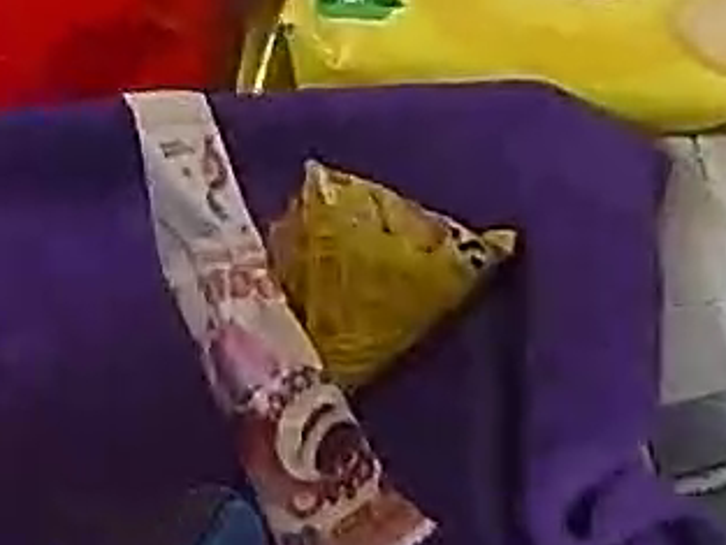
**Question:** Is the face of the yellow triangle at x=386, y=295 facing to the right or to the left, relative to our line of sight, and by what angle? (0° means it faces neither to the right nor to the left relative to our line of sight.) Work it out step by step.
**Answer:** Normal (right, down, forward): [0.69, 0.19, -0.70]
Result: Right by 46°.

